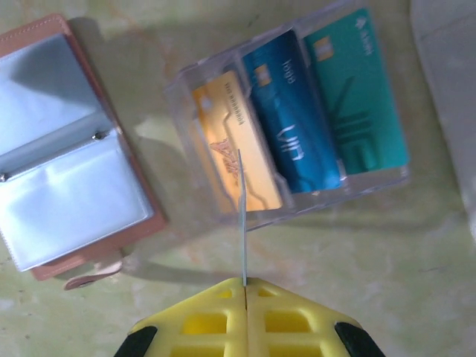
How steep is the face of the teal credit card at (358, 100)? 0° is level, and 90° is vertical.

39°

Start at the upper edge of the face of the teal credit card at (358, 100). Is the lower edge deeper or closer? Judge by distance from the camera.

deeper

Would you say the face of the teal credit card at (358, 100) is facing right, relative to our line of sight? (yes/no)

no

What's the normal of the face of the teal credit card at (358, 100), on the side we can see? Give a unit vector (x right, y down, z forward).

(-0.51, 0.40, -0.76)

